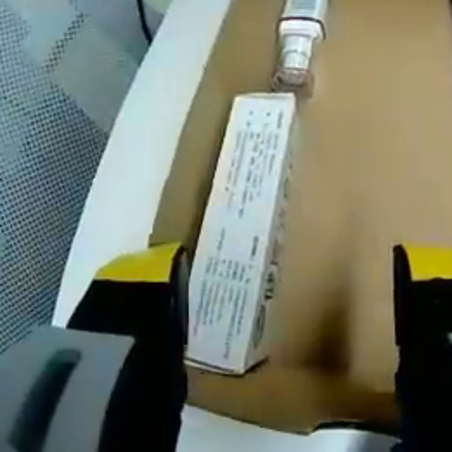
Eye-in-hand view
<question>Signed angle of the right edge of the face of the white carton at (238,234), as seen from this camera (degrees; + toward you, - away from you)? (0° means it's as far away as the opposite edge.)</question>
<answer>14</answer>
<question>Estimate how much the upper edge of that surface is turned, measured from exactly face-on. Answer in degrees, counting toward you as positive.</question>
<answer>-11</answer>
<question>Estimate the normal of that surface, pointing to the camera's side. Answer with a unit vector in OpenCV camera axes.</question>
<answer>[-0.26, -0.21, -0.94]</answer>
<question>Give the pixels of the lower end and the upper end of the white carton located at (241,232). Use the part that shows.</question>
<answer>(214,371) and (271,90)</answer>
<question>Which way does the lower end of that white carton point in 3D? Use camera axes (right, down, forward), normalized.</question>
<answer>[-0.21, 0.97, -0.14]</answer>
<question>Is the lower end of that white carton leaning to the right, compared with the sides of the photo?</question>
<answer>No.</answer>
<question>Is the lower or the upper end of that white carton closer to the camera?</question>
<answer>Lower.</answer>
